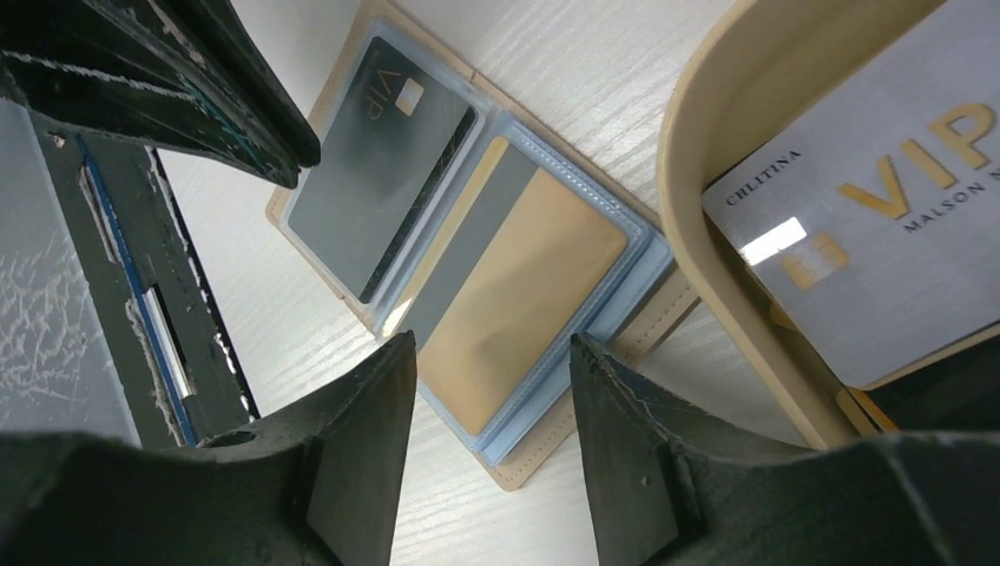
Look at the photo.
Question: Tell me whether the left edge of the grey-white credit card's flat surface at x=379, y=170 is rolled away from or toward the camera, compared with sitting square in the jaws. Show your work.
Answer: Normal (right, down, forward): x=-0.50, y=0.08, z=-0.87
Line between the fingertips: x=1.00, y=0.00, z=0.00
Result: away from the camera

